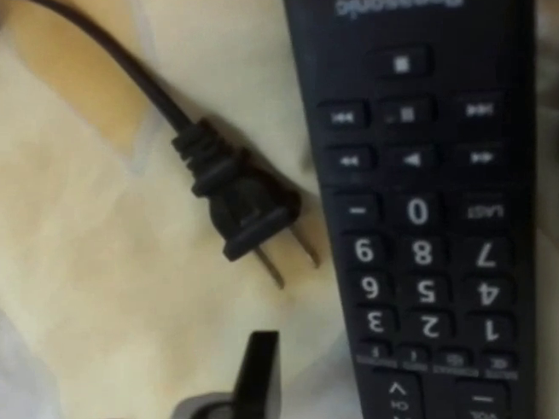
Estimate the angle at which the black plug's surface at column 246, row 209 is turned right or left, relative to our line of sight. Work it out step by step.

Normal (right, down, forward): x=-0.21, y=0.16, z=-0.97
Result: 15° left

